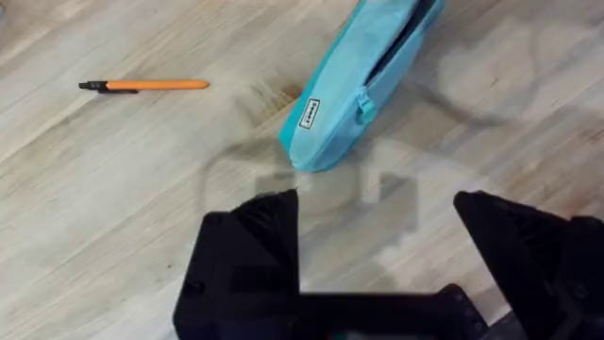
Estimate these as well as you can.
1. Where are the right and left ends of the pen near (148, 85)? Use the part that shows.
(208, 84) and (80, 87)
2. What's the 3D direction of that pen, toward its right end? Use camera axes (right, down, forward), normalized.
[1.00, -0.04, 0.04]
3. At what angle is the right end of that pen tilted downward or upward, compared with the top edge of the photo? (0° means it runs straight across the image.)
2° upward
